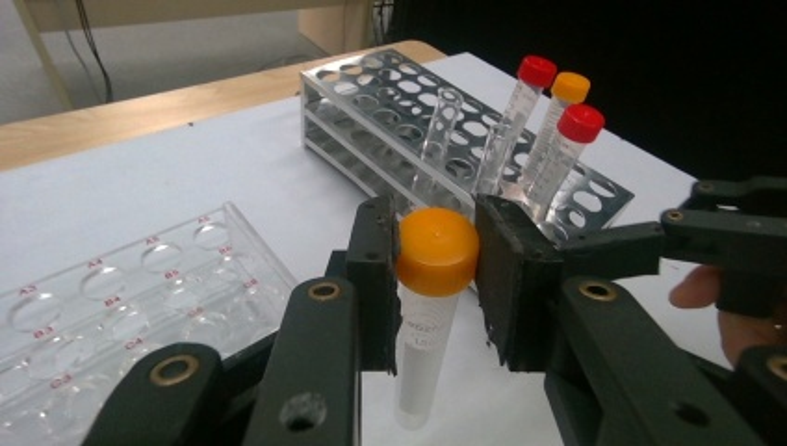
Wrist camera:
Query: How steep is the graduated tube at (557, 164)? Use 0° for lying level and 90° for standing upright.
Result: 86°
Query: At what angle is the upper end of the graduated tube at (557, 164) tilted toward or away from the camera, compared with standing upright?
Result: 4° toward
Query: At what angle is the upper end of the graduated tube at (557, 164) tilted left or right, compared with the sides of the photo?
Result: 29° right
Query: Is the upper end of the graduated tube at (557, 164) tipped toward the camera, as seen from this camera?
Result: yes
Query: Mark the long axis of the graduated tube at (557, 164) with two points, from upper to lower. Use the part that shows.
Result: (590, 106) and (527, 218)
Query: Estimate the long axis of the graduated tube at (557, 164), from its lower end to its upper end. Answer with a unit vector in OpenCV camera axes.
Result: (0.12, -0.65, -0.75)
